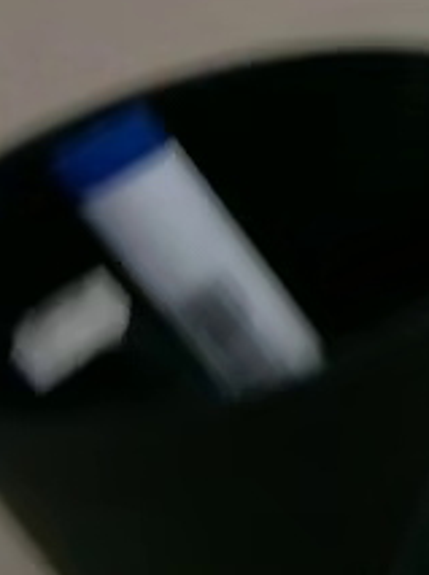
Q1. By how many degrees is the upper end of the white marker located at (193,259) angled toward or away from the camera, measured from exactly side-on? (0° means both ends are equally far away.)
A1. Toward by 3°.

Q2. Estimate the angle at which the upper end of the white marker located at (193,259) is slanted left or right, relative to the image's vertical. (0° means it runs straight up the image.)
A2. Left by 36°.

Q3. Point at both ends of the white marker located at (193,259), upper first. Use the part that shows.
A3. (95,124) and (289,388)

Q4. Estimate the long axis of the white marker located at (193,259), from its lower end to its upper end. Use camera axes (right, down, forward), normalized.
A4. (-0.57, -0.82, -0.08)

